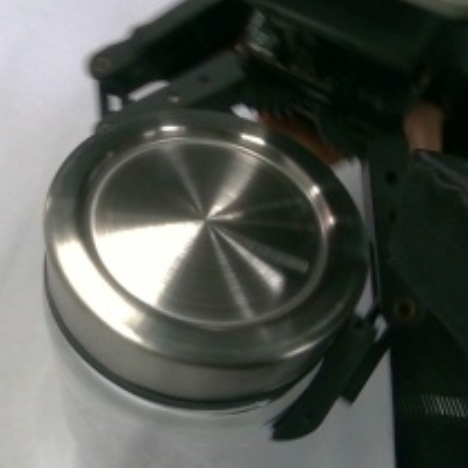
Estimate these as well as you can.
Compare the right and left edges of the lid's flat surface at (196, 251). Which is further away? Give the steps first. Normal (right, down, forward): x=0.20, y=-0.49, z=-0.85
Result: right
